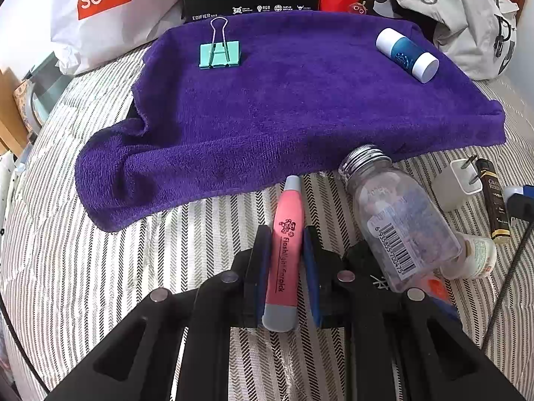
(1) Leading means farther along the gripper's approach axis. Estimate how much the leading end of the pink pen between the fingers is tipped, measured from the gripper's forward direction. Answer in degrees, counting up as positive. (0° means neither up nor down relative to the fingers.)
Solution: 46
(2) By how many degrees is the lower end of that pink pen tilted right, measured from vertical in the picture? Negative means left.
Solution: -4
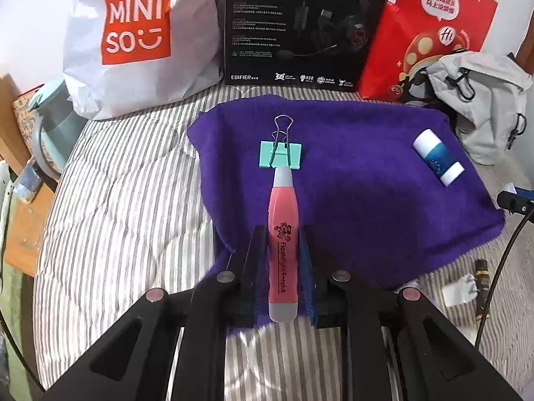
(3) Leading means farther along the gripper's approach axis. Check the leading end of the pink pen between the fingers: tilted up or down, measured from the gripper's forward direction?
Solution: Up.
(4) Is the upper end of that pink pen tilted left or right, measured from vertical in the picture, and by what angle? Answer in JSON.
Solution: {"direction": "left", "degrees": 1}
